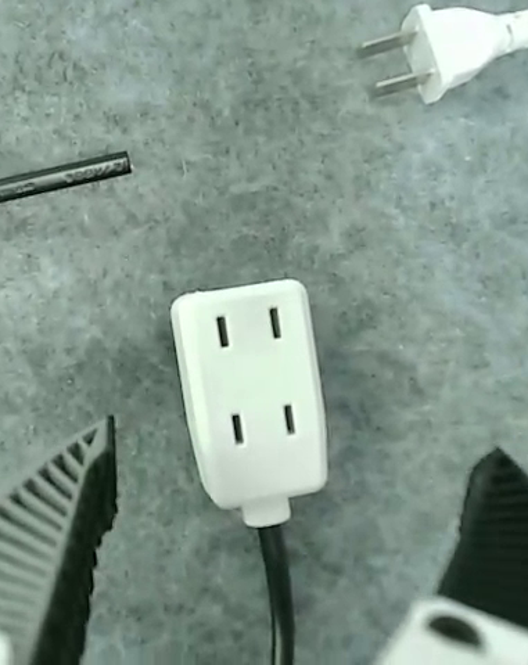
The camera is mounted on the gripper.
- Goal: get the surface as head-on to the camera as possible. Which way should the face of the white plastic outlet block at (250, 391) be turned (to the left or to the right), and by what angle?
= Turn it 8 deg left
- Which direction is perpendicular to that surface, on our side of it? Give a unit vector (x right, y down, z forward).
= (0.16, -0.02, -0.99)
